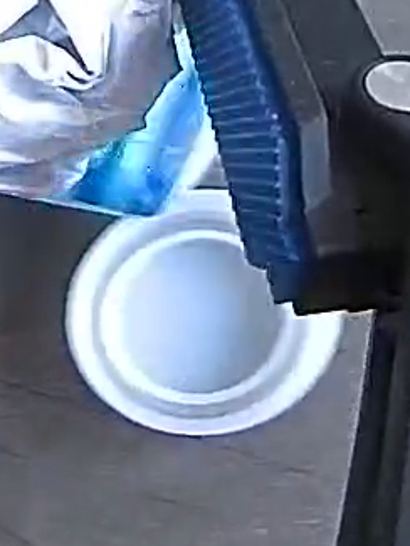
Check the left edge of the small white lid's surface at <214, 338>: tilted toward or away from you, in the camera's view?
toward

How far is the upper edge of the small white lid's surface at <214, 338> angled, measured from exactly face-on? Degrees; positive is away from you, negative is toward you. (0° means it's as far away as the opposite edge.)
5

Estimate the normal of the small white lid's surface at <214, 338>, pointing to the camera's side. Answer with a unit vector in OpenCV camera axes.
x=0.14, y=-0.15, z=-0.98

